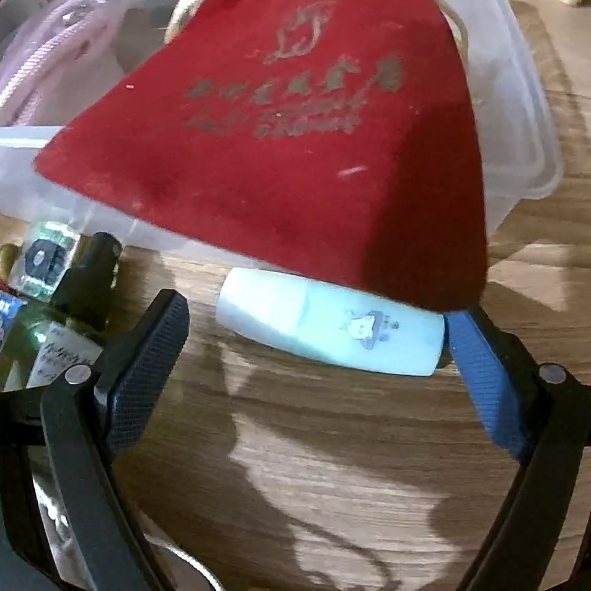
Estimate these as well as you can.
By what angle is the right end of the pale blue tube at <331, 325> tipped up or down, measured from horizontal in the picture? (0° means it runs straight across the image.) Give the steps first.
Ends: right <444, 351>; left <219, 292>
Result: down by 15°
